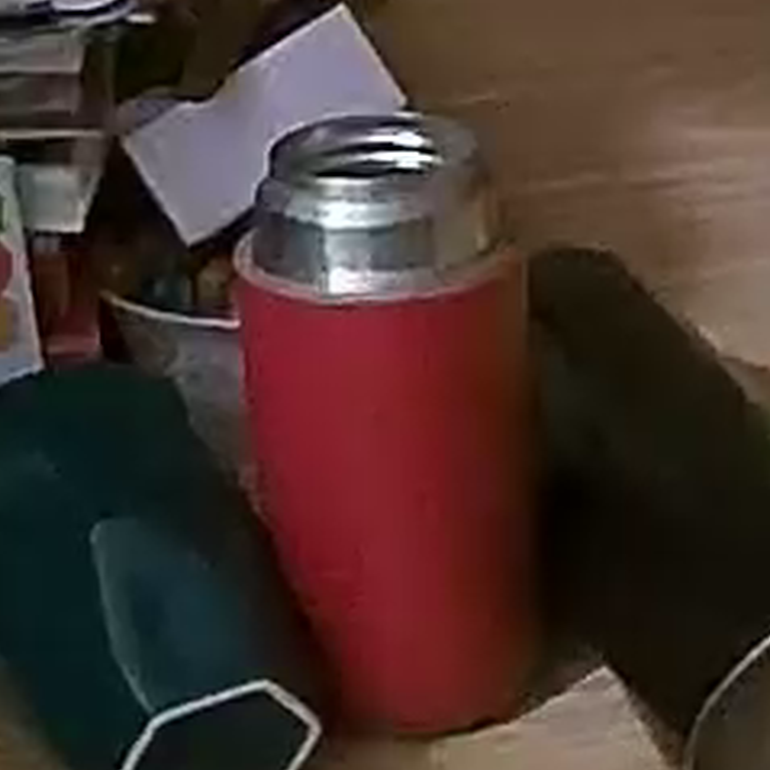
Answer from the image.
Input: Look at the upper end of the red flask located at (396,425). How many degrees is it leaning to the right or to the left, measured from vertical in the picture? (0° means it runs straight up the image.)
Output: left by 8 degrees
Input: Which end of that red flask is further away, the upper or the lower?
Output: lower
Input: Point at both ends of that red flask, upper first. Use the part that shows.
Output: (354,117) and (442,731)
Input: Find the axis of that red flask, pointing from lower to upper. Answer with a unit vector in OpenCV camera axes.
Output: [-0.13, -0.93, -0.34]
